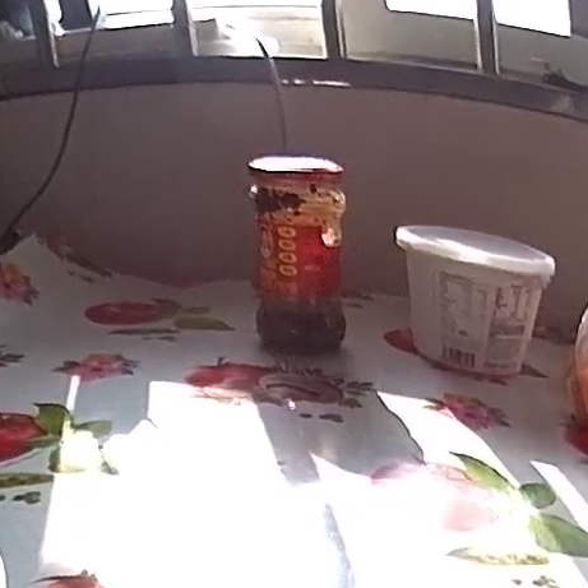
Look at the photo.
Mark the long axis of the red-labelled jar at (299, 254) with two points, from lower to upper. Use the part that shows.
(298, 353) and (296, 154)
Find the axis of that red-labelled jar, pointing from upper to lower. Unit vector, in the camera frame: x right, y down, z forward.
[-0.04, 0.96, 0.26]
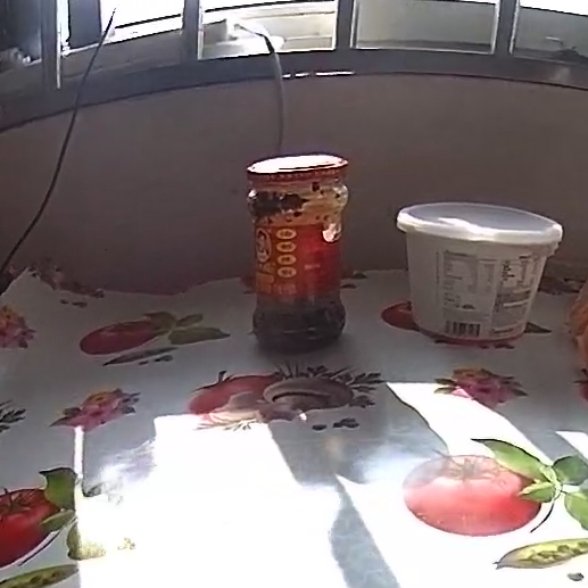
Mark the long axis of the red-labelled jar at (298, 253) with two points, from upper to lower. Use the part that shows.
(299, 154) and (300, 353)
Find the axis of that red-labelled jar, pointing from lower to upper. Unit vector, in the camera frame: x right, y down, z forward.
[-0.05, -0.95, -0.31]
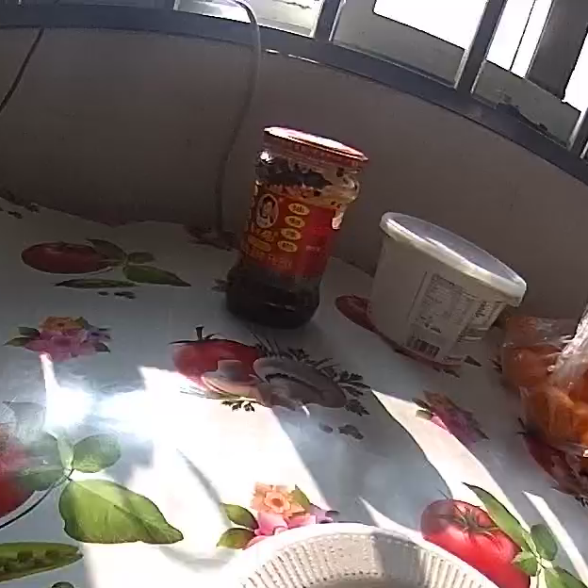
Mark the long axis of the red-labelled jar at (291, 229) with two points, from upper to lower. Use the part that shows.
(316, 135) and (265, 325)
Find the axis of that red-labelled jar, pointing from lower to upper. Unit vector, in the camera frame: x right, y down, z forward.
[0.26, -0.90, -0.36]
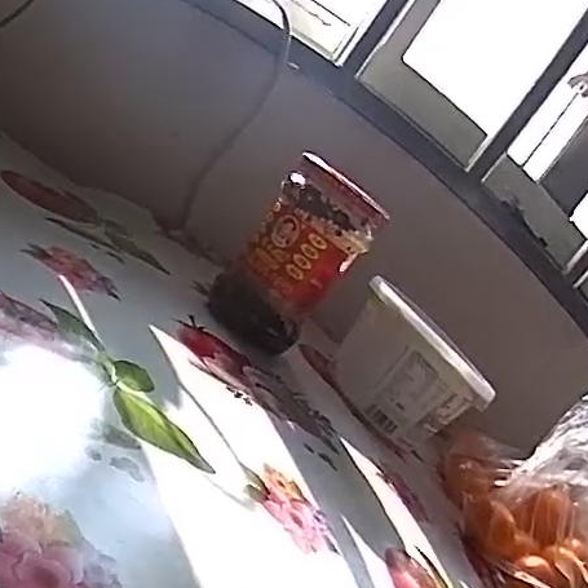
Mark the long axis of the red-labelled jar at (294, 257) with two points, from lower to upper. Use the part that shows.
(235, 335) and (350, 180)
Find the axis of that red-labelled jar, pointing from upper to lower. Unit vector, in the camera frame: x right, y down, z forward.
[-0.61, 0.77, 0.18]
